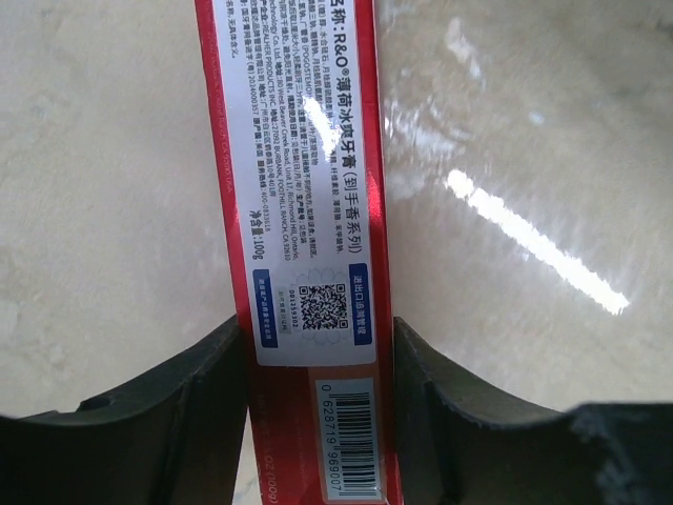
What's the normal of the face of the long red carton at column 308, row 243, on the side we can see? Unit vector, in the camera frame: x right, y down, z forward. x=-0.10, y=0.15, z=-0.98
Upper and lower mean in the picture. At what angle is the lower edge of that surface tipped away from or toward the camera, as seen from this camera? away by 8 degrees
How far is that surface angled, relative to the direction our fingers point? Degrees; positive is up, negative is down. 39
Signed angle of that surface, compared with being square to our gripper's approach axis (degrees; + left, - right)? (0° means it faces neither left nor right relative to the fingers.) 7
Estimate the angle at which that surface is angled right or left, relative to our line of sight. left by 10 degrees
